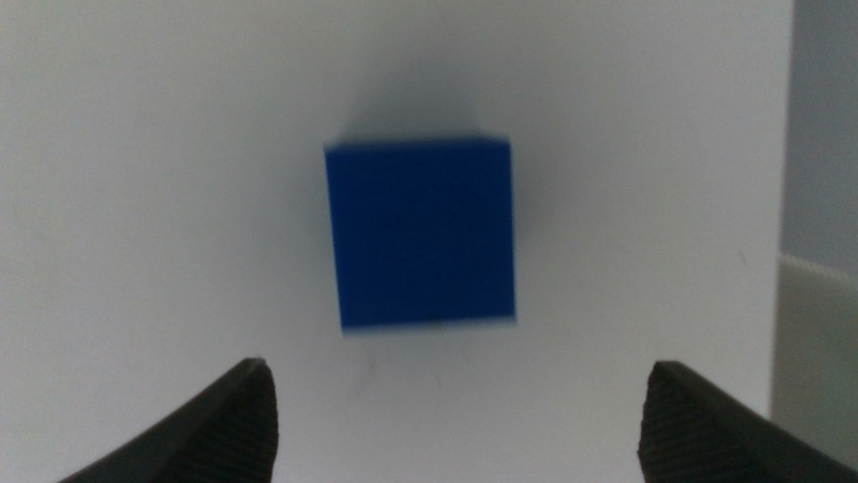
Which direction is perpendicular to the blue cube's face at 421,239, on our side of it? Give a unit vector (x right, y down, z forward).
(0.03, 0.17, -0.98)
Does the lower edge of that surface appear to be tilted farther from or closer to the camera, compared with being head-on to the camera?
Farther from the camera.
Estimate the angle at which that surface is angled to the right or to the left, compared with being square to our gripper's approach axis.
To the right by 2 deg.
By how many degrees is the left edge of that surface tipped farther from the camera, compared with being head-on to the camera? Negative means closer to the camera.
-1
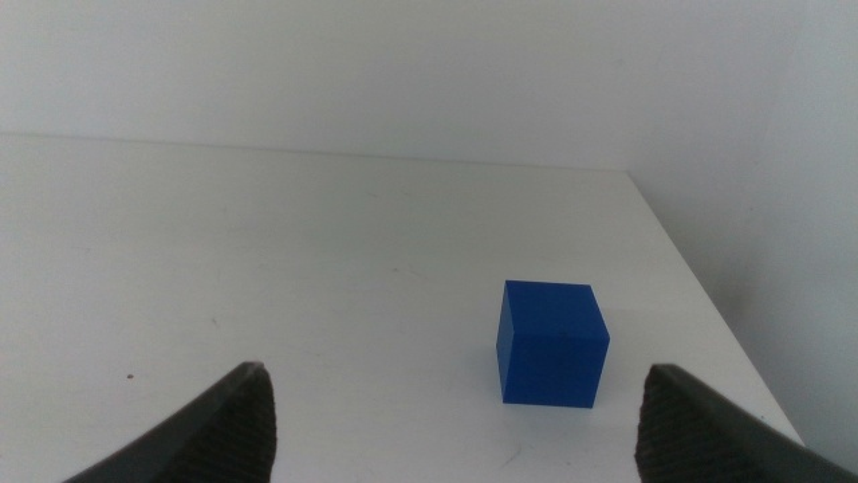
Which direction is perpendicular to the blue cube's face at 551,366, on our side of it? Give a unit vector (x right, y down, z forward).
(-0.03, 0.54, -0.84)
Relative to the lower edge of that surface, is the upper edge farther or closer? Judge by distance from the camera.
Closer.
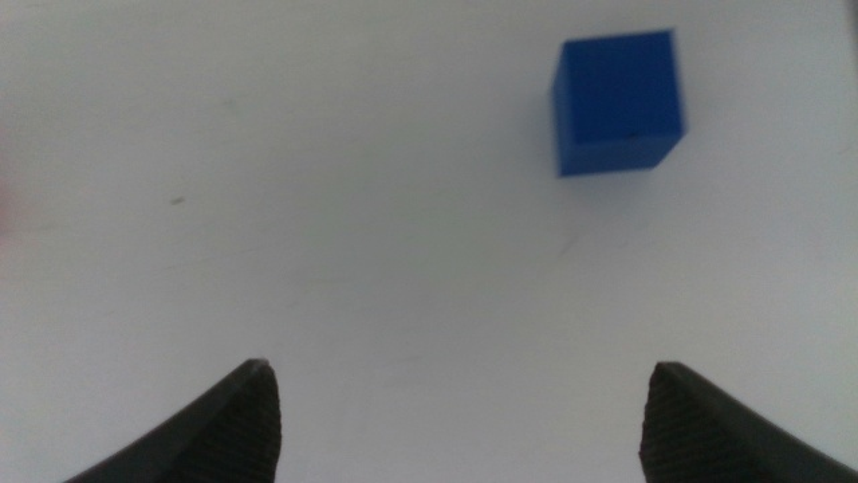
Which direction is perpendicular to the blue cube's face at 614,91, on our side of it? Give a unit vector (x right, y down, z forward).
(-0.12, -0.23, -0.97)
